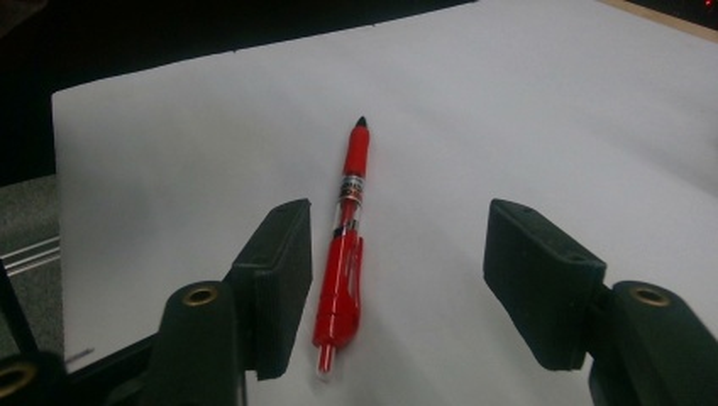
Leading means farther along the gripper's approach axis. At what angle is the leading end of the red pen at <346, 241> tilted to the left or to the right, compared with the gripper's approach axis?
4° to the right

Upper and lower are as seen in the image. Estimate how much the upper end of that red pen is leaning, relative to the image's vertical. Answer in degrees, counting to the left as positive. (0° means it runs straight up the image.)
-7

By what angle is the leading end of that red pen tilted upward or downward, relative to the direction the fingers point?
29° upward

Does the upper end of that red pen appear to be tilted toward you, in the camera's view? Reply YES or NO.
NO

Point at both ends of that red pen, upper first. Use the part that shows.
<360, 117> and <330, 373>

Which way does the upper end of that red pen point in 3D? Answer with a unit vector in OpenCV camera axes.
(0.07, -0.73, 0.68)

